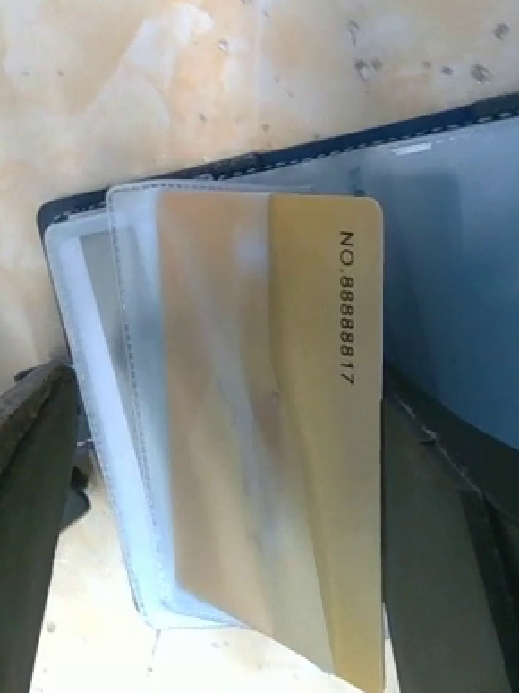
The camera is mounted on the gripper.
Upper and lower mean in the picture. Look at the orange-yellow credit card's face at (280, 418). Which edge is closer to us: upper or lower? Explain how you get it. Normal (right, down, forward): [-0.66, 0.23, -0.72]
Result: Upper.
